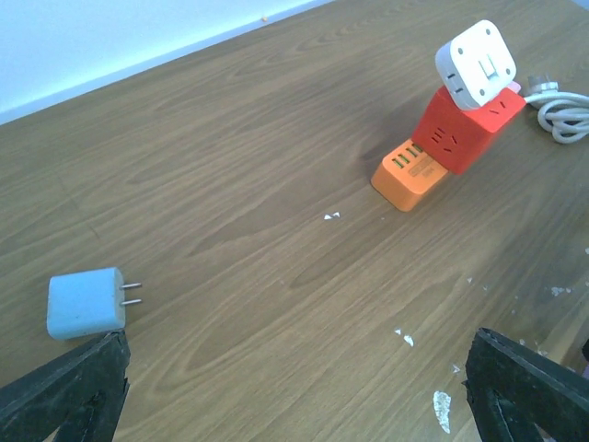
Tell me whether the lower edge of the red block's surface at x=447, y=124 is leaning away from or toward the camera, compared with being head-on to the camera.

Away

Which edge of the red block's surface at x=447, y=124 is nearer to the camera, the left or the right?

Right

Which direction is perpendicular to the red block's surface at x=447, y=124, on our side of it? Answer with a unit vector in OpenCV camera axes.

(-0.73, 0.56, -0.40)

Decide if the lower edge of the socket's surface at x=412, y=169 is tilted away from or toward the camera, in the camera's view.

Toward

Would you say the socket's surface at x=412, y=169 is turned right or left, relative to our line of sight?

Right

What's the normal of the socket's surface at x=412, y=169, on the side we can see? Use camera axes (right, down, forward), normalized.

(0.13, -0.49, -0.86)

